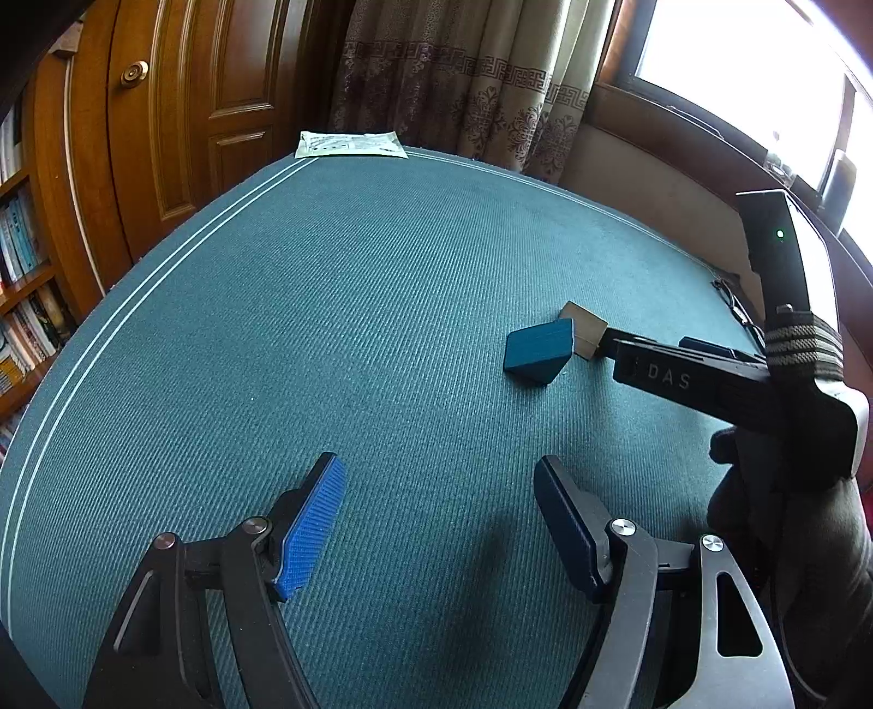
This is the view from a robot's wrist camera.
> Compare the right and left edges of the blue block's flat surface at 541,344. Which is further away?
left
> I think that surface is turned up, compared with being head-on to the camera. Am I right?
yes
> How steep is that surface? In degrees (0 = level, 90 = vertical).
45°
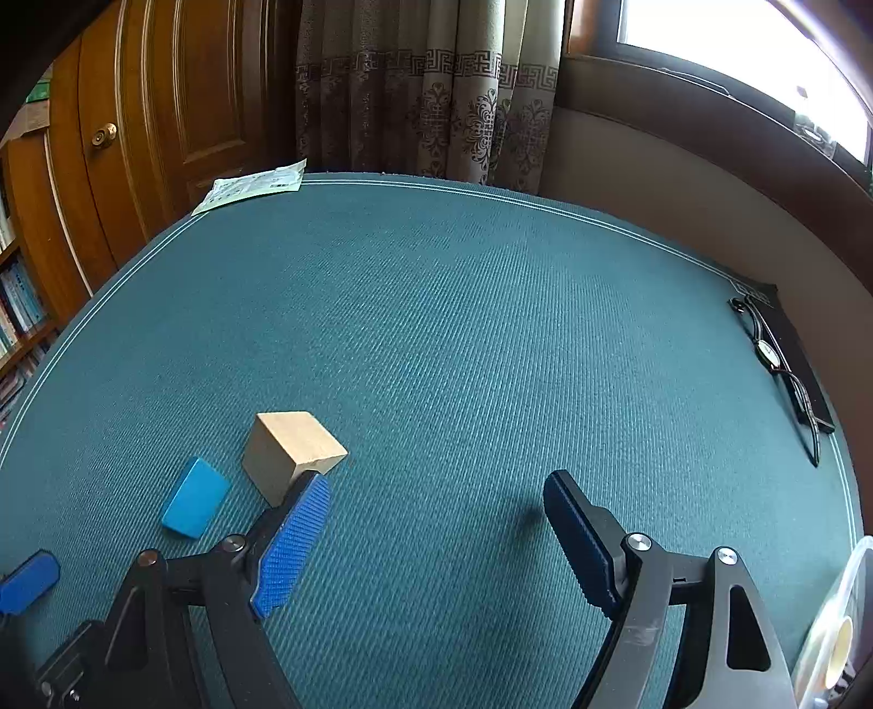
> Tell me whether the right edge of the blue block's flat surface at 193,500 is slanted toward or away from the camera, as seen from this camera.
away
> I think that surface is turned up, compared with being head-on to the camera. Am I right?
no
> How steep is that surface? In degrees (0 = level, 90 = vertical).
90°
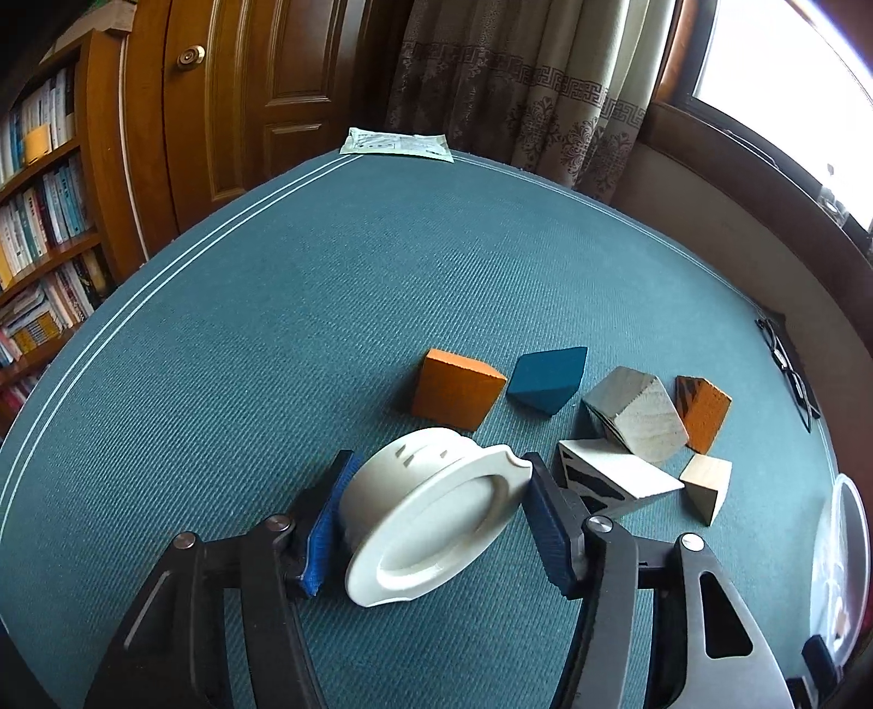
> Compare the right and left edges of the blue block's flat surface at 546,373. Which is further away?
left
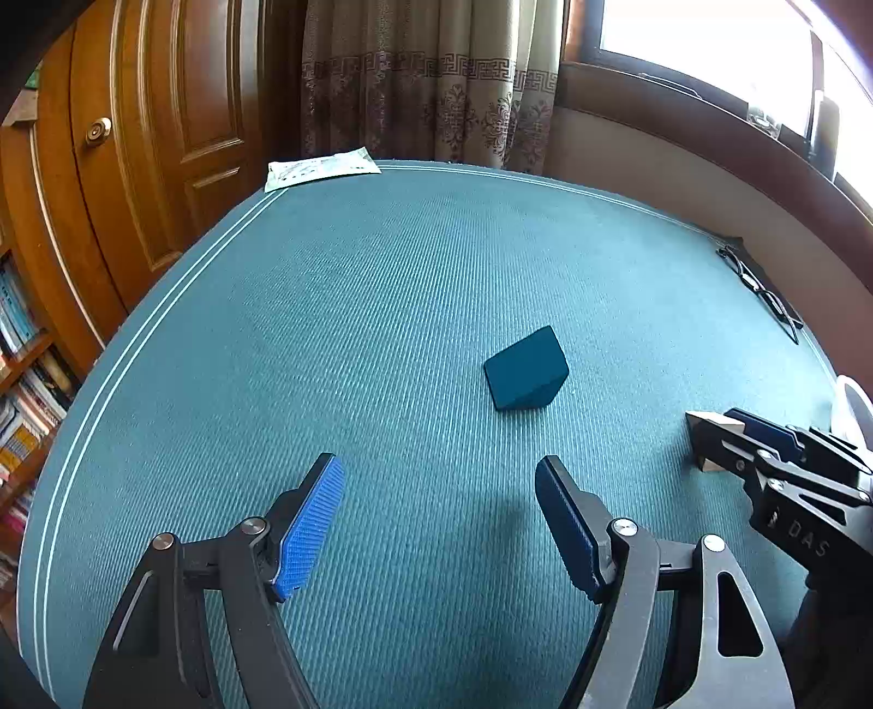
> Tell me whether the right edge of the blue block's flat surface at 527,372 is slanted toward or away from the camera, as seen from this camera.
toward
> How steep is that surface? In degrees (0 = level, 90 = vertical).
40°
